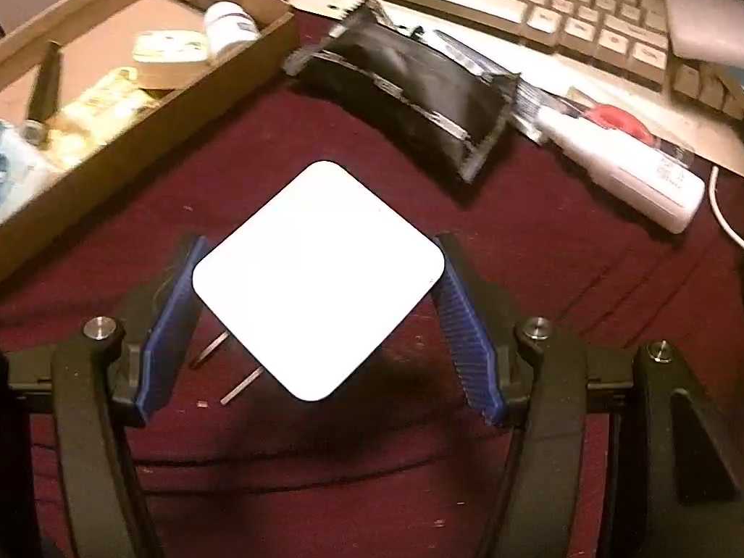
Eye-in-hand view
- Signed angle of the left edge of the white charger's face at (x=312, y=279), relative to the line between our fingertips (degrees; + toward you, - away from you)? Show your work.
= Normal (right, down, forward): (0.09, -0.30, -0.95)
Line between the fingertips: (0.99, -0.02, 0.12)
Result: -1
